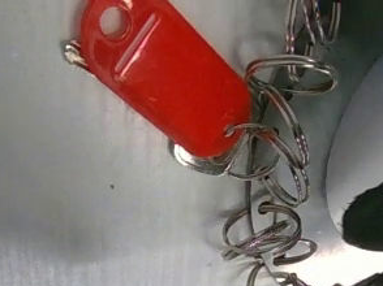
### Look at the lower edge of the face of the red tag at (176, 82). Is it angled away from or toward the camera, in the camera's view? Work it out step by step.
Normal (right, down, forward): x=0.45, y=0.33, z=-0.83
Result: Away.

